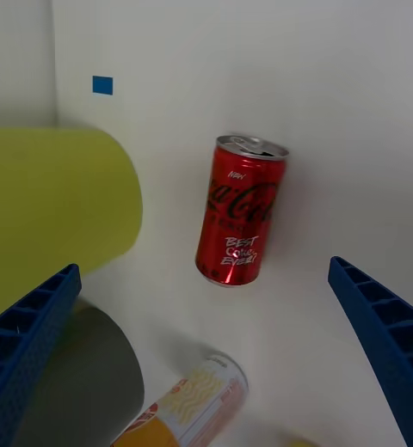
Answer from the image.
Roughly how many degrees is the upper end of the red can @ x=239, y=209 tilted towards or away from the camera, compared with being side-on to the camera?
24° towards the camera
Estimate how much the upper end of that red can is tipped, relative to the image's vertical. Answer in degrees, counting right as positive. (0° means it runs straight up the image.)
11
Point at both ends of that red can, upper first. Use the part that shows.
x=253, y=137 and x=224, y=284
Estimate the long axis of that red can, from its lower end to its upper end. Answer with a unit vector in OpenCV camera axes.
(0.15, -0.89, -0.44)
